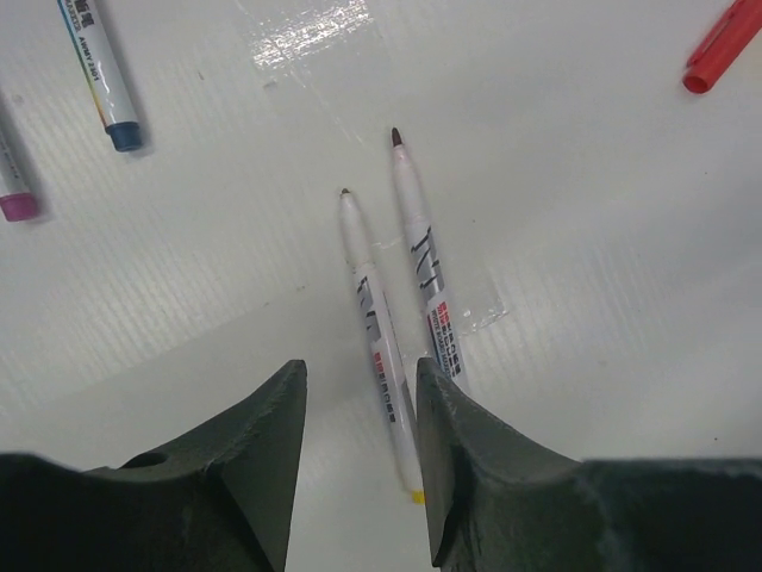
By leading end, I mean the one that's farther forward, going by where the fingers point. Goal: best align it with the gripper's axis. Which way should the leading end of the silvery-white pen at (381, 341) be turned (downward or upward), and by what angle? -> turn it downward by 51°
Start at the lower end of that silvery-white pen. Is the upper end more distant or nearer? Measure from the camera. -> nearer
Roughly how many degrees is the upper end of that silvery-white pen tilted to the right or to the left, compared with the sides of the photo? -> to the left by 13°
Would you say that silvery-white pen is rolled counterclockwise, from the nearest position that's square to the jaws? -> yes
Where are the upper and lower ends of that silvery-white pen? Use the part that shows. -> (346, 189) and (419, 504)
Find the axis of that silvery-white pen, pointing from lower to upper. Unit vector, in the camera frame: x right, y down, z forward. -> x=-0.22, y=-0.97, z=-0.14
